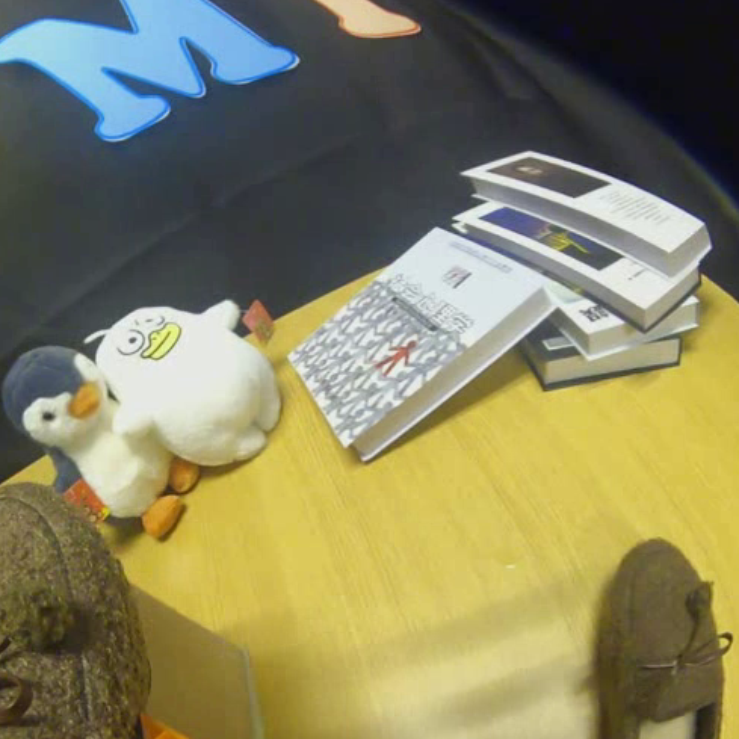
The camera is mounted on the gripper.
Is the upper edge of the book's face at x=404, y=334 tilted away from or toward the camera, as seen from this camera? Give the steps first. Normal (right, down, forward): [-0.55, -0.55, -0.63]
Result: away from the camera
